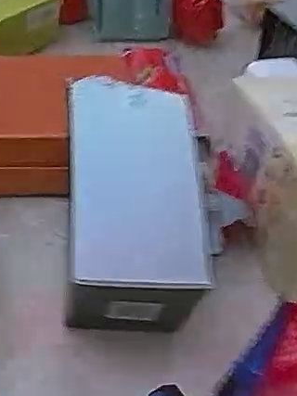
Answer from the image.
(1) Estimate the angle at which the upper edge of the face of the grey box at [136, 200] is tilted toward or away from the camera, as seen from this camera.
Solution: 29 degrees away.
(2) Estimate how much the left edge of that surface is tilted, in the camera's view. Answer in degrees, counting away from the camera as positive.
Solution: -11
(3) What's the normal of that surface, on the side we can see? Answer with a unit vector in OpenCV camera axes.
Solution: (0.19, -0.49, -0.85)
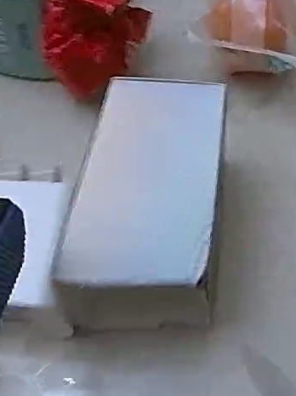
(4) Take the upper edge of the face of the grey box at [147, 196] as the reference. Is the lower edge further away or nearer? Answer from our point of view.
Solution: Nearer.
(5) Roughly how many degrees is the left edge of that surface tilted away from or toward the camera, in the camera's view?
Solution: 4 degrees away.
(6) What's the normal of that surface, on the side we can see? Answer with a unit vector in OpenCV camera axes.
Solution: (-0.06, -0.55, -0.83)
